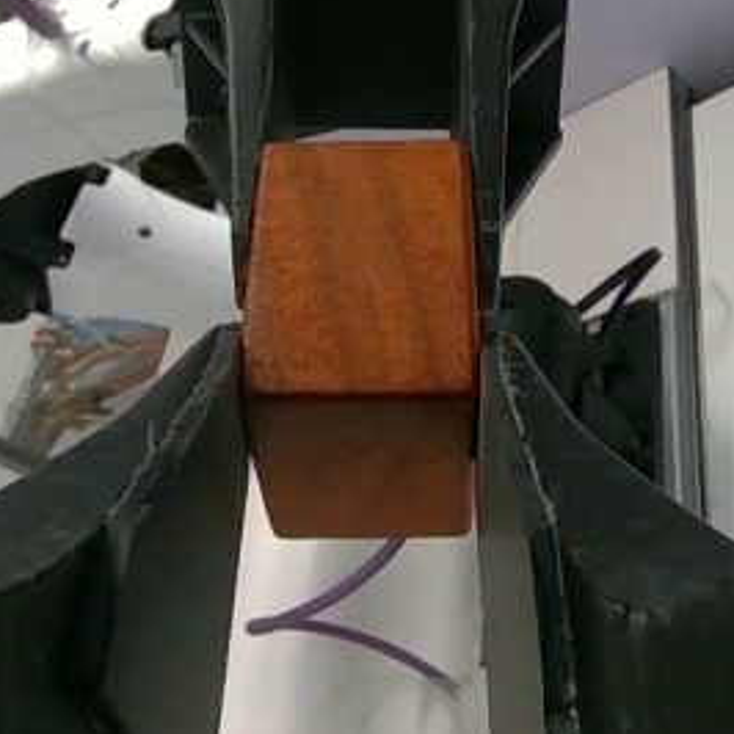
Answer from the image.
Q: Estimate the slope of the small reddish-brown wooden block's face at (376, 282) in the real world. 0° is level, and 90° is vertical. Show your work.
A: Normal (right, down, forward): x=-0.01, y=-0.47, z=-0.88
Up: x=-0.71, y=-0.44, z=-0.55
Result: 46 deg
